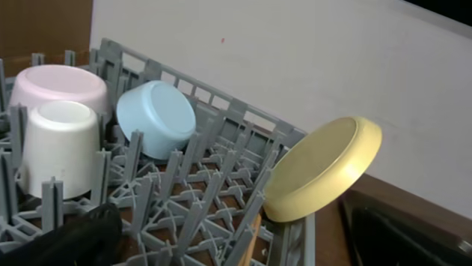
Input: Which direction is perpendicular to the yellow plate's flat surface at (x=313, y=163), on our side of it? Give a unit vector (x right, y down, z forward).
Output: (-0.68, -0.73, -0.07)
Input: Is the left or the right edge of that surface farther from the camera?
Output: the left edge
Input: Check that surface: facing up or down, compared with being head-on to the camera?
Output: up
